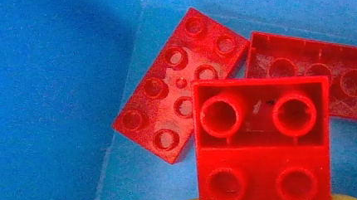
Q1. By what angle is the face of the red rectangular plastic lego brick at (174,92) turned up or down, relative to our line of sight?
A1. 6 deg up

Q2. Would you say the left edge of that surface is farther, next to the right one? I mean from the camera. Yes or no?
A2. yes

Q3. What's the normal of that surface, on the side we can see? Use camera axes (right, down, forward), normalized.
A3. x=-0.25, y=-0.07, z=-0.97

